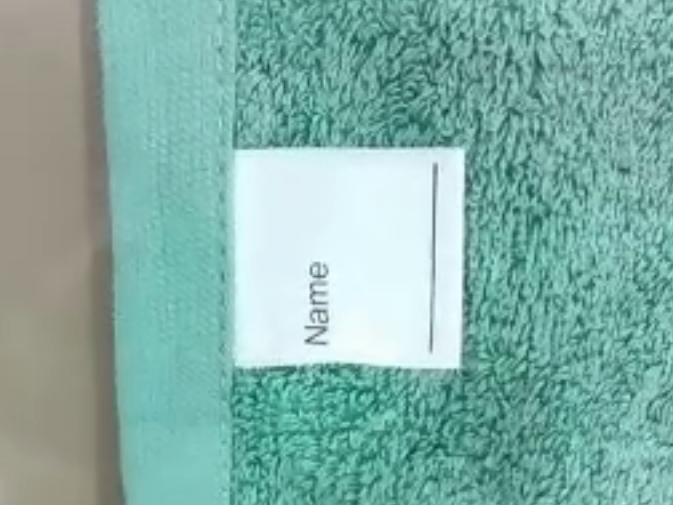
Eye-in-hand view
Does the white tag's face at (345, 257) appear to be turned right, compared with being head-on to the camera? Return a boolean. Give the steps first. Normal (right, down, forward): [0.18, 0.29, -0.94]
Result: true
